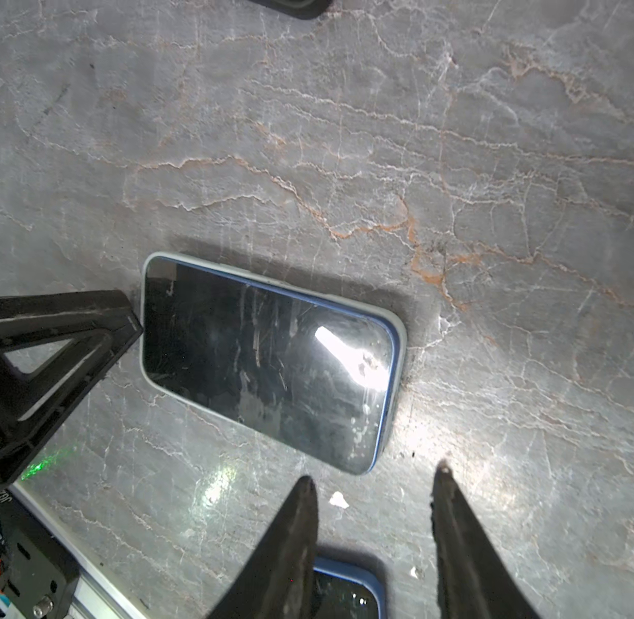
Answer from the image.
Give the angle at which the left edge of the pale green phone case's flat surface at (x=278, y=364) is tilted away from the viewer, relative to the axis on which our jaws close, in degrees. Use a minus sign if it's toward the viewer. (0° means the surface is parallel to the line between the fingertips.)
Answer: 19
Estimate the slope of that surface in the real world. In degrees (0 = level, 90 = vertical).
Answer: 2 deg
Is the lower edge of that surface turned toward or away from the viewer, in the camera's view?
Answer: away
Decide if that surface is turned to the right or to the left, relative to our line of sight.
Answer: left
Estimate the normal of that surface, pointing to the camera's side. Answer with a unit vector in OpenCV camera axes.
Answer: (-0.46, 0.19, -0.87)
